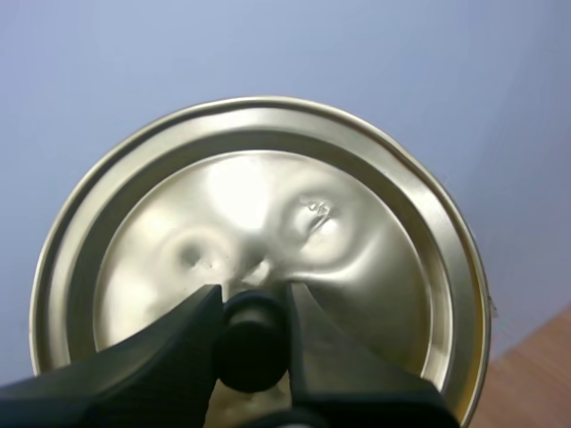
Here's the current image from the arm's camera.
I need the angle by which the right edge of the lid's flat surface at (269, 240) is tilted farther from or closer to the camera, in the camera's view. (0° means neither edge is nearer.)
Closer to the camera by 3°
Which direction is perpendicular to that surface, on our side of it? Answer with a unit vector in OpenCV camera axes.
(-0.02, -0.02, -1.00)
